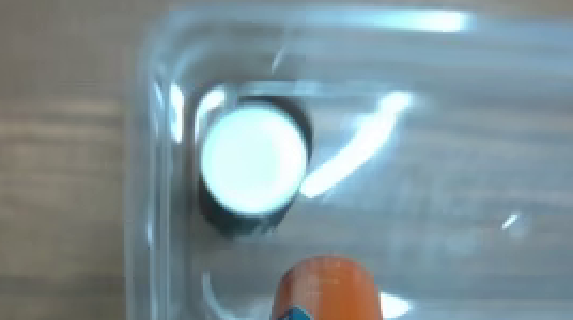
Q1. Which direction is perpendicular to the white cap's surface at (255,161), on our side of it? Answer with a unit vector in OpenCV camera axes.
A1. [-0.01, -0.01, -1.00]

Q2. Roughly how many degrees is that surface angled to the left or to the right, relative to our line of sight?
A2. 3 degrees to the left

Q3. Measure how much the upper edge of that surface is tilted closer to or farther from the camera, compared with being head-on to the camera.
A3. 1 degree farther from the camera

